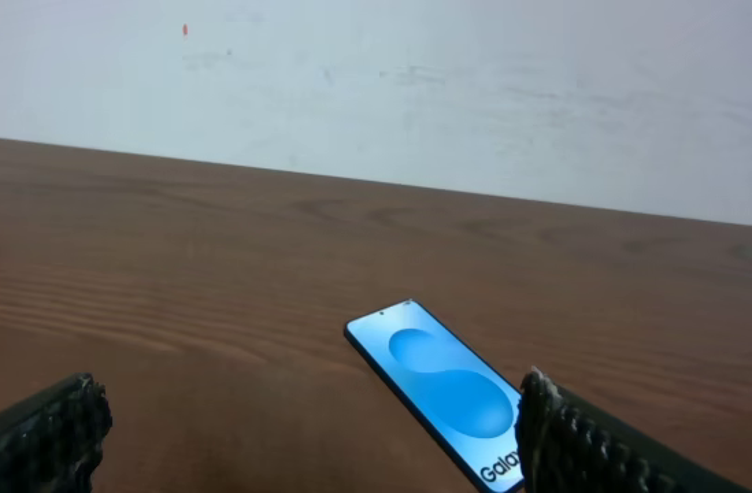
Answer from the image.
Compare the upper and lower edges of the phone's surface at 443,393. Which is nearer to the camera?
the lower edge
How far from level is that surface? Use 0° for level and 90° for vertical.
2°
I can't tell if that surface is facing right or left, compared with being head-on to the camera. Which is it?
right
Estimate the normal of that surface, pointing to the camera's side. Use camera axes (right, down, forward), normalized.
x=0.13, y=-0.84, z=-0.53
